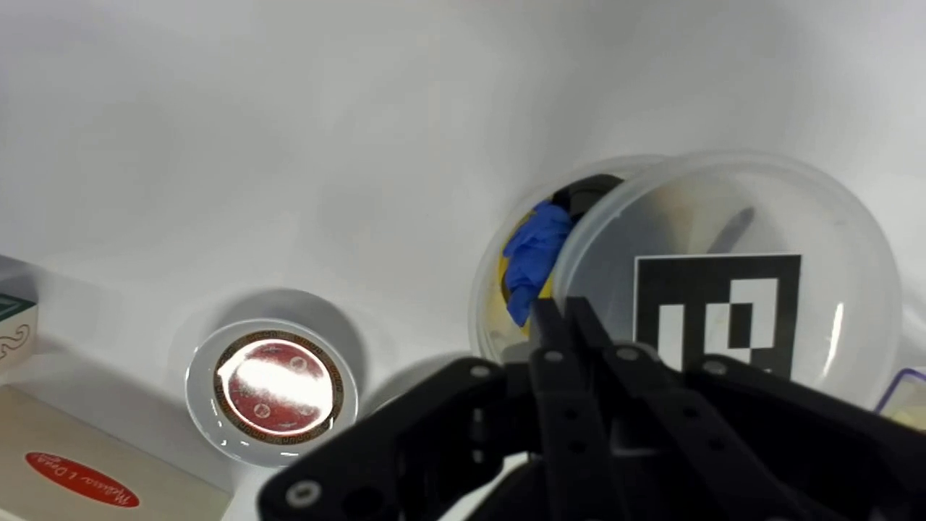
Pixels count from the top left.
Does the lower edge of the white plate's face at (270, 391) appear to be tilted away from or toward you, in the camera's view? Away.
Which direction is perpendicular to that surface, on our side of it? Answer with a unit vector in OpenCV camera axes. (0.03, 0.26, -0.97)
